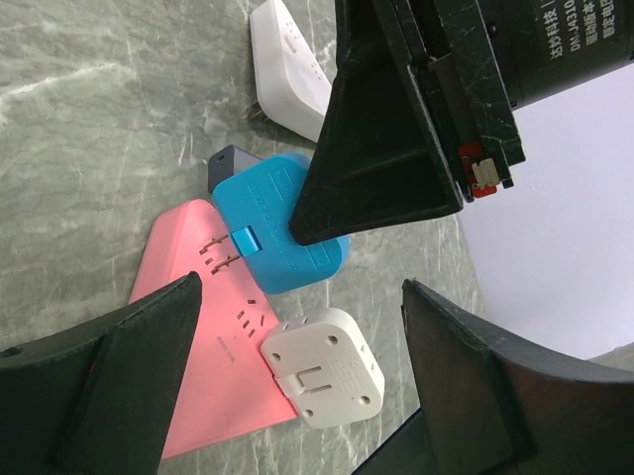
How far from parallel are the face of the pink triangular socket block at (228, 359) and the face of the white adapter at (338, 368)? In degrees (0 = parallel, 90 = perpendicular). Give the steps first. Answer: Normal (right, down, forward): (0.83, -0.33, -0.45)
Other normal: (-0.31, 0.27, -0.91)
Result: 86 degrees
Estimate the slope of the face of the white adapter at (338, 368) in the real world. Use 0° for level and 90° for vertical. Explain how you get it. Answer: Normal (right, down, forward): (-0.31, 0.27, -0.91)
Up: (0.77, -0.27, -0.58)
Result: 77 degrees
